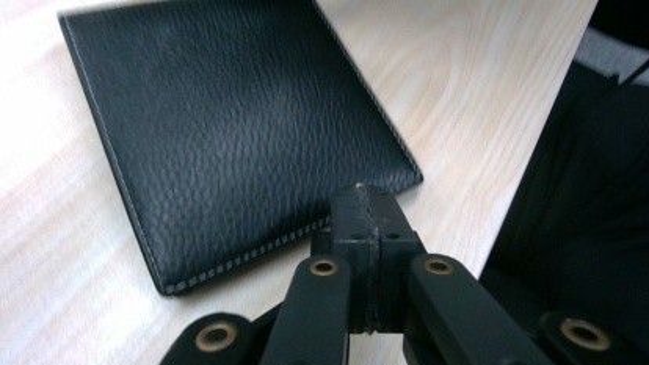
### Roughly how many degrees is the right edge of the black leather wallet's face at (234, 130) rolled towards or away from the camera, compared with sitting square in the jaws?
11 degrees away.

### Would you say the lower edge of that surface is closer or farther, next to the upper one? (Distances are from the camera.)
Closer.

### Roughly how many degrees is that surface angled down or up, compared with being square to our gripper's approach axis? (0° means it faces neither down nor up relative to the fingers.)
37 degrees up.

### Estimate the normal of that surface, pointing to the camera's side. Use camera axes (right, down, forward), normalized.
(0.16, -0.35, -0.92)

